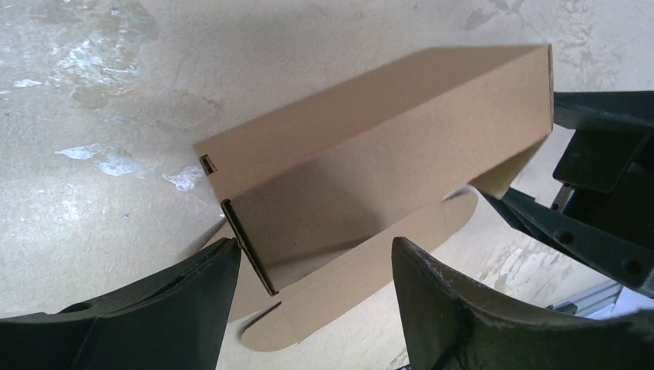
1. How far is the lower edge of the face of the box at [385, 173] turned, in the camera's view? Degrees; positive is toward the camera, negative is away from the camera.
-15
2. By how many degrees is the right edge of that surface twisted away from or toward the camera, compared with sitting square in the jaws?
25° away
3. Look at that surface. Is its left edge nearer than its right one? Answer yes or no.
yes
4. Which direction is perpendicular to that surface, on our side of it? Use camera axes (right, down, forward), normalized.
x=0.41, y=0.24, z=-0.88
